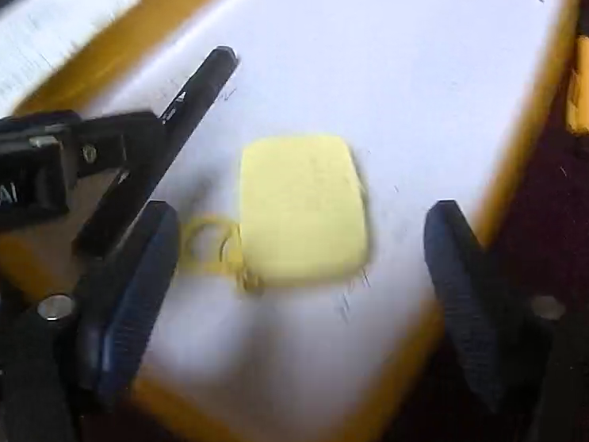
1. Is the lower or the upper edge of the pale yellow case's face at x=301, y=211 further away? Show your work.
Normal (right, down, forward): x=-0.10, y=-0.48, z=-0.87
Result: upper
